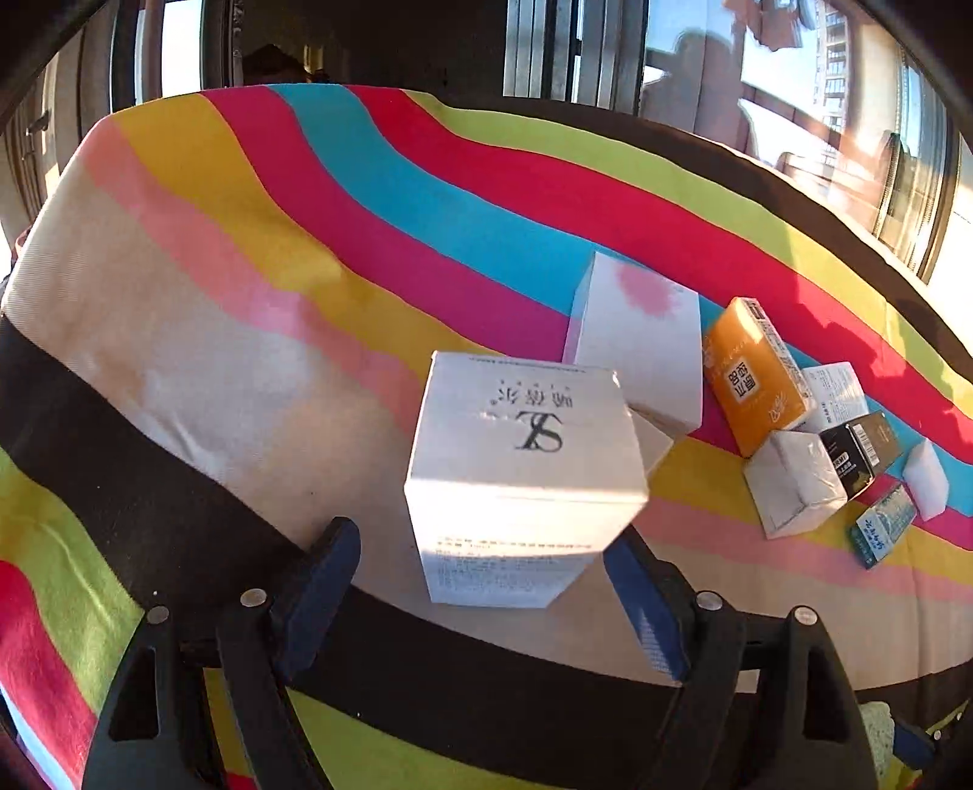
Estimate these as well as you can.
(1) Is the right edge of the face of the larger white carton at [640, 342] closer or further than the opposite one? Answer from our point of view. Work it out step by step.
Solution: Normal (right, down, forward): (0.09, -0.44, -0.89)
Result: further
